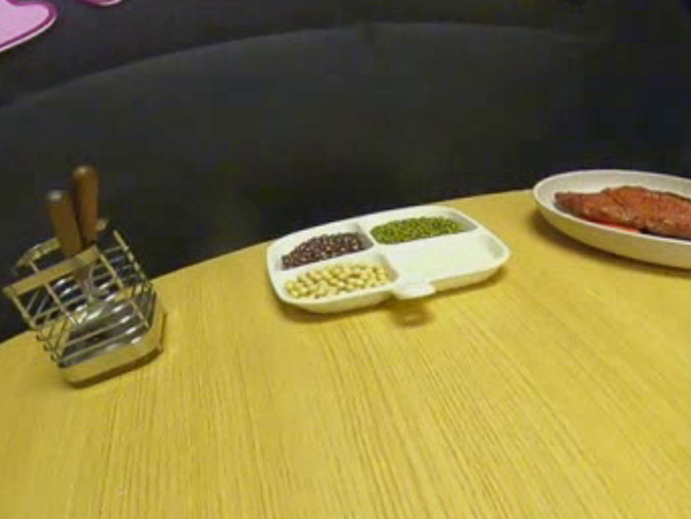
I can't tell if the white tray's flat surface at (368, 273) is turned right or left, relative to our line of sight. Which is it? Left.
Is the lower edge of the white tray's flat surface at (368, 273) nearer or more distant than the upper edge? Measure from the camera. Nearer.
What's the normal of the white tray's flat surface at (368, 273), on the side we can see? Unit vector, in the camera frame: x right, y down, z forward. [-0.27, -0.88, -0.39]
